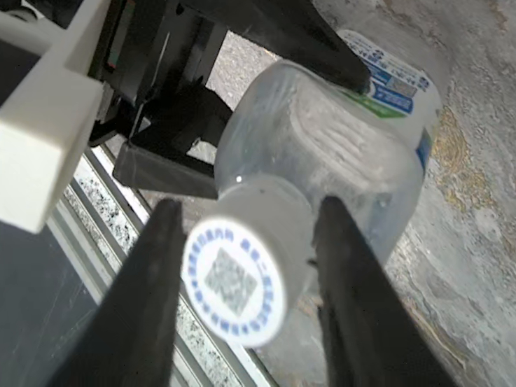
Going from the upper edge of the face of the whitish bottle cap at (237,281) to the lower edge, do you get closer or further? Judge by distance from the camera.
further

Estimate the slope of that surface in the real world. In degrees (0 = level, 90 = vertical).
7 deg

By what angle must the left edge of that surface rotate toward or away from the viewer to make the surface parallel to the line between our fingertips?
turn it toward the viewer by 20 deg

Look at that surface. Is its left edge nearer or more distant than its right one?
more distant

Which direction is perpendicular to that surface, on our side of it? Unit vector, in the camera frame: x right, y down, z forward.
(-0.34, 0.45, -0.83)

